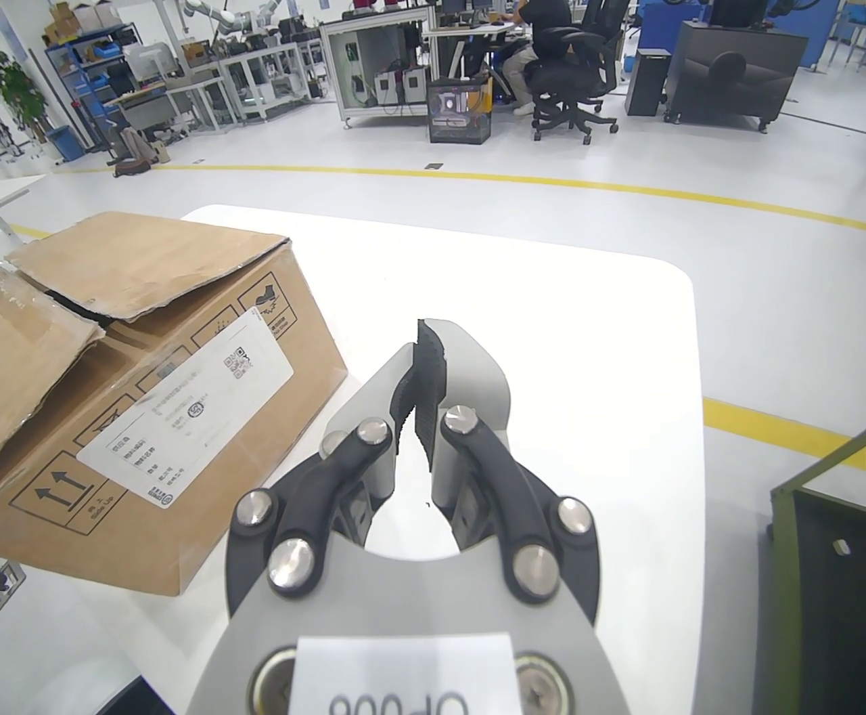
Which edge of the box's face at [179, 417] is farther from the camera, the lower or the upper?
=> The lower edge.
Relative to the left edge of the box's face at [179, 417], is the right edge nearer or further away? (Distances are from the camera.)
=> Further away.
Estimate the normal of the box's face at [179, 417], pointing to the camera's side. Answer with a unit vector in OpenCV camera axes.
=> [0.89, 0.29, -0.37]
